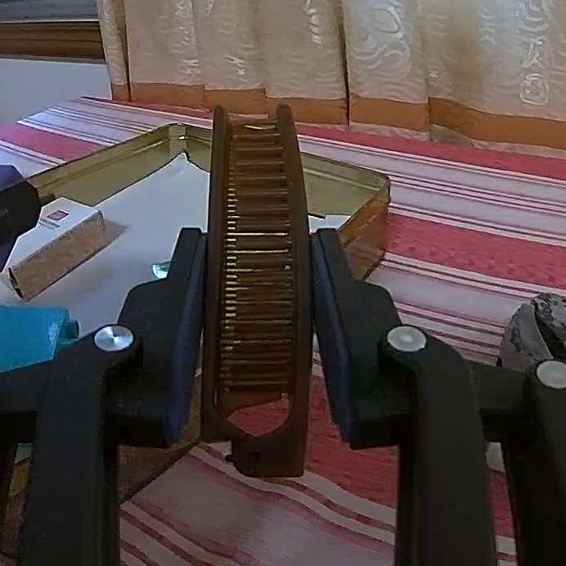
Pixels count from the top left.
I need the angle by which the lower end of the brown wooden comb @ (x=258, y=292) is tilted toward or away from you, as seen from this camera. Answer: 24° toward
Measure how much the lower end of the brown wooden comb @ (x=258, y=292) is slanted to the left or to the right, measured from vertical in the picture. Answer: 0°
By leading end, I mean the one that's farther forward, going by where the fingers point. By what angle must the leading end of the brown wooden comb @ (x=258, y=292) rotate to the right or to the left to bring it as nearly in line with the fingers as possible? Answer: 0°
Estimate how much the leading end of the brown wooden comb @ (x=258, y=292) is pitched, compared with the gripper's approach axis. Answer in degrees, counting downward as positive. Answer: -34
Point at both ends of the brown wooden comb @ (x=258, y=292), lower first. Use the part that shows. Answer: (x=257, y=477) and (x=258, y=105)
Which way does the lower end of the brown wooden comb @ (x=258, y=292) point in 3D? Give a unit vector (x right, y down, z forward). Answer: (0.02, 0.93, -0.37)
